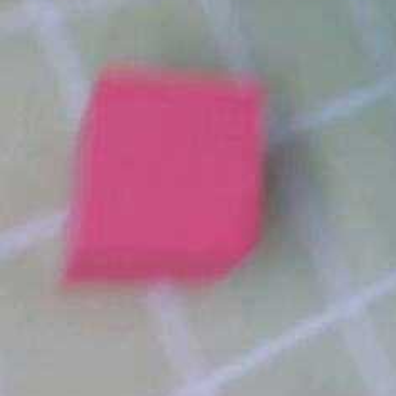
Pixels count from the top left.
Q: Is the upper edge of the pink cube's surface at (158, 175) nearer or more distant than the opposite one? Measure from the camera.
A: more distant
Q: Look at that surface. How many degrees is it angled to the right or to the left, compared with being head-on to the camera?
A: right by 6°
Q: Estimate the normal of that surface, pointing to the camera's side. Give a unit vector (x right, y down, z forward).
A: [0.14, -0.14, -0.98]
